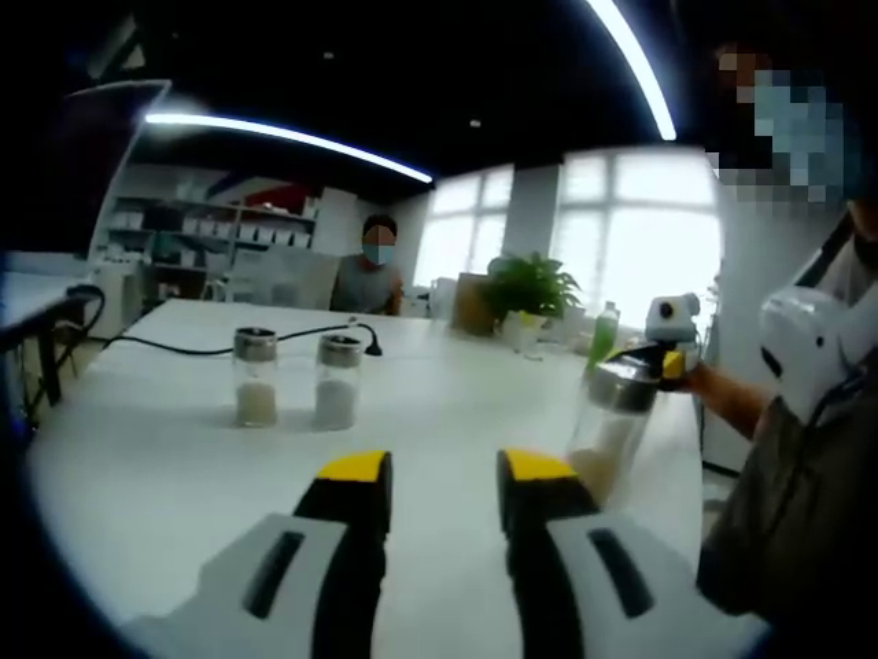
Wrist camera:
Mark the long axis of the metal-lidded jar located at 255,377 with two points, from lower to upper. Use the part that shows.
256,426 and 256,327
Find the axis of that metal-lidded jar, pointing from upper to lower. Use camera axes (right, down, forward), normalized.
(-0.21, 0.97, 0.15)
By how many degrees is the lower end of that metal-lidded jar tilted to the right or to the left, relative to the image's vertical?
0°
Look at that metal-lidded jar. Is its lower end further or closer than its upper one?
Further
